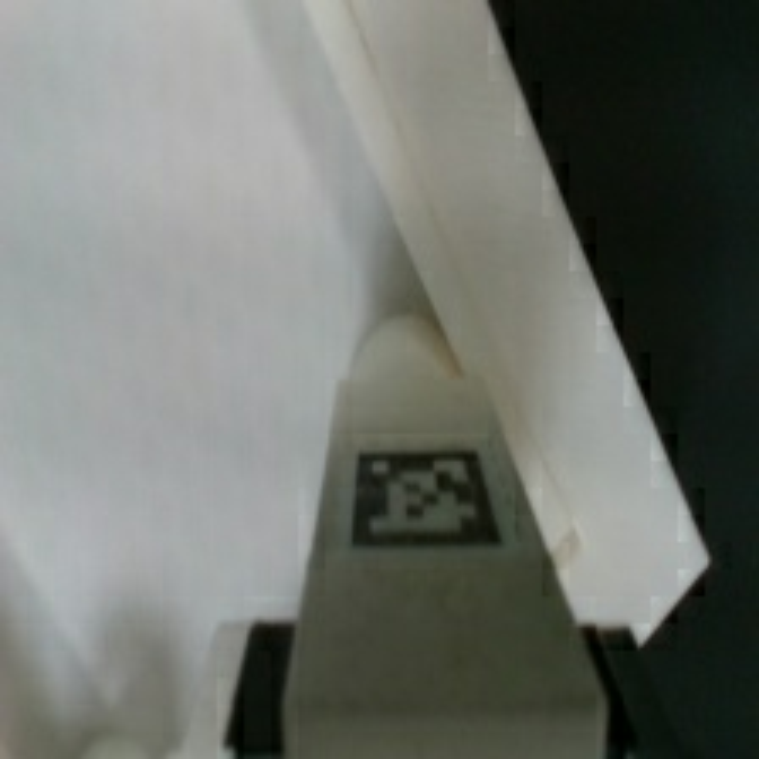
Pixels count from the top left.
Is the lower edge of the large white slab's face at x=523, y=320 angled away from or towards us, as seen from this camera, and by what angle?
14° away
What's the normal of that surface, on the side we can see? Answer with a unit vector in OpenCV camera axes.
[-0.04, 0.30, -0.95]
